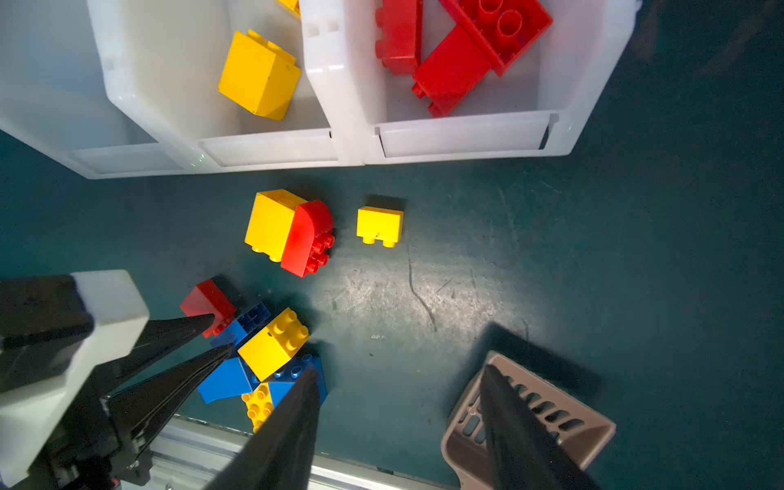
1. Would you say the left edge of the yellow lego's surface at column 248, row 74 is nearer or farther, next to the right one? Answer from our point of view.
farther
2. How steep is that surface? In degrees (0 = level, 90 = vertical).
4°
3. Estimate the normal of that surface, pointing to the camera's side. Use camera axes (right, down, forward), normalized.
[-0.15, 0.29, -0.94]
